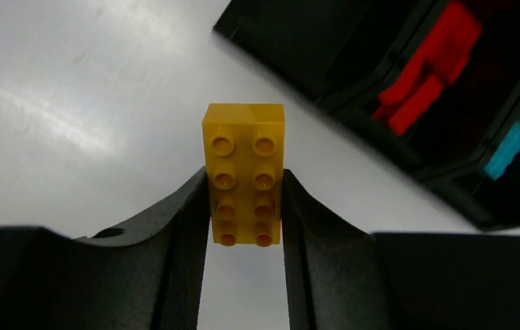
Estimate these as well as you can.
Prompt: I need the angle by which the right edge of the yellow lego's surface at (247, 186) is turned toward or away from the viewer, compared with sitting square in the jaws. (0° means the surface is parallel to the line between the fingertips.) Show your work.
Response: Normal (right, down, forward): (-0.03, 0.55, -0.84)
Line between the fingertips: (1.00, 0.01, 0.00)
Result: 1° toward

